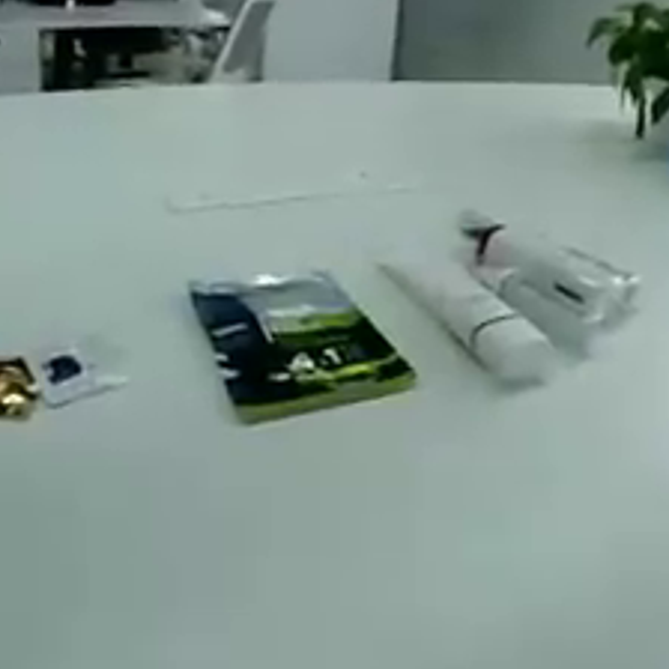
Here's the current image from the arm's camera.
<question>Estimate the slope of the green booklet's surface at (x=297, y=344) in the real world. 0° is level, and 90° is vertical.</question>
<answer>1°</answer>
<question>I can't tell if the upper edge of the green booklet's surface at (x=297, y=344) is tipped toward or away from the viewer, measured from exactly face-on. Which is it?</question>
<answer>away</answer>
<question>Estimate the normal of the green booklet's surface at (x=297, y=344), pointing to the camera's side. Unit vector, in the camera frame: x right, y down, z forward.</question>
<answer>[0.09, -0.82, -0.56]</answer>
